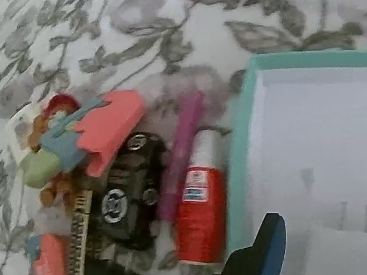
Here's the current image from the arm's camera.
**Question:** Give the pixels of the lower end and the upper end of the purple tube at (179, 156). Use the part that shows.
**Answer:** (165, 222) and (198, 90)

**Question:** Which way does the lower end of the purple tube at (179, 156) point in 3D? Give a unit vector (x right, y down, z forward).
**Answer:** (-0.26, 0.92, -0.30)

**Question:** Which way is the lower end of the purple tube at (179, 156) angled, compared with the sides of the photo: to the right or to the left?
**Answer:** To the left

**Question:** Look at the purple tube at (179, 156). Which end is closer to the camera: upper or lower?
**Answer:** The lower end

